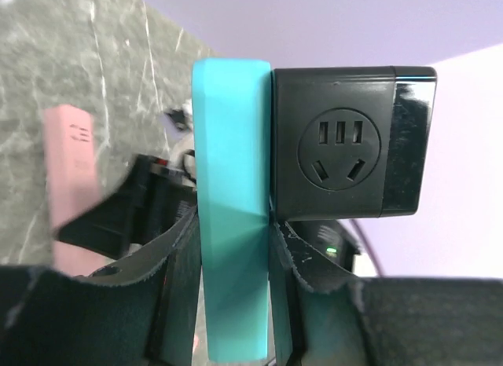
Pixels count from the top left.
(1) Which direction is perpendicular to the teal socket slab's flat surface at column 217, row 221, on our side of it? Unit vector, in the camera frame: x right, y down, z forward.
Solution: x=0.02, y=0.26, z=-0.97
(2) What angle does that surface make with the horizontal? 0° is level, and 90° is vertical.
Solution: 60 degrees
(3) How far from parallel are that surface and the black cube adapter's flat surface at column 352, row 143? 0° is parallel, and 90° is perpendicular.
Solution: 1 degree
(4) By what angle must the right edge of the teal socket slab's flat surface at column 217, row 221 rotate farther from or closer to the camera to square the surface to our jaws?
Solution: Turn it closer to the camera by 2 degrees
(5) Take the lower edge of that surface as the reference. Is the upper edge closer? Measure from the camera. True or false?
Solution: True
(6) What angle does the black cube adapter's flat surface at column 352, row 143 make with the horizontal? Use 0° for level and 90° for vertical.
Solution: 61 degrees
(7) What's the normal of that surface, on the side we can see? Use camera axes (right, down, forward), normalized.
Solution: x=0.01, y=0.25, z=-0.97
